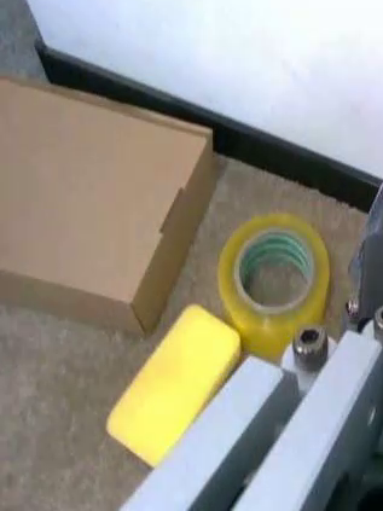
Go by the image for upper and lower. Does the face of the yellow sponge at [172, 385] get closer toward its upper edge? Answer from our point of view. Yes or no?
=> no
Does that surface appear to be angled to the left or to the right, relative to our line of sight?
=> to the left
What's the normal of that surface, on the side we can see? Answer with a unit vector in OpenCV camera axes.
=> [-0.18, -0.59, -0.78]
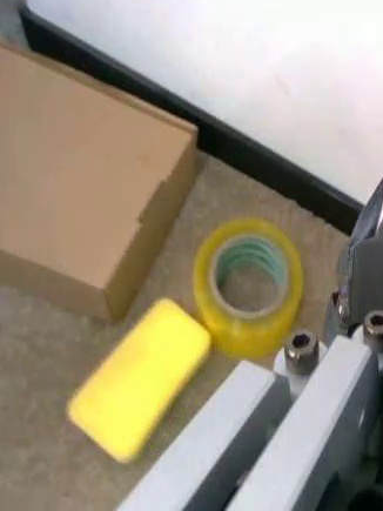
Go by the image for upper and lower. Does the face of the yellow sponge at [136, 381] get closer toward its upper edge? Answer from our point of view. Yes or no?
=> no
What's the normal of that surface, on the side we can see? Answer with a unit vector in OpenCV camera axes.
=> [-0.03, -0.58, -0.81]
